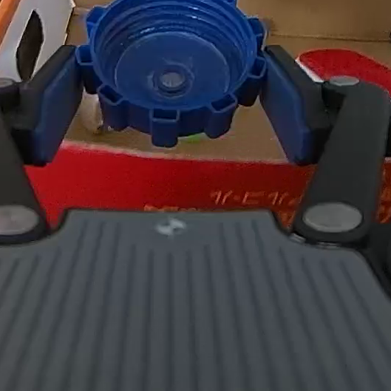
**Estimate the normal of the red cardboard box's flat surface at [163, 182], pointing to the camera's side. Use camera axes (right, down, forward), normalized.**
[0.05, 0.79, -0.61]

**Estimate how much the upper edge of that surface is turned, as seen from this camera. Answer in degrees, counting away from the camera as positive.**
-51

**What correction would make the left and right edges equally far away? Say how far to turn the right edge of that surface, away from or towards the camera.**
0°

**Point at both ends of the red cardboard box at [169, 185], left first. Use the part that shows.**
[27, 169] and [312, 189]

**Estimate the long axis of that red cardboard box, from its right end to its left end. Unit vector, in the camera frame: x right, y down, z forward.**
[-0.99, -0.06, -0.15]

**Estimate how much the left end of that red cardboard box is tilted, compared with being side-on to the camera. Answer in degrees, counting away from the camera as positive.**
-6

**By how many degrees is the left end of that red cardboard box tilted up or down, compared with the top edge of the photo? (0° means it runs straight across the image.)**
Up by 4°

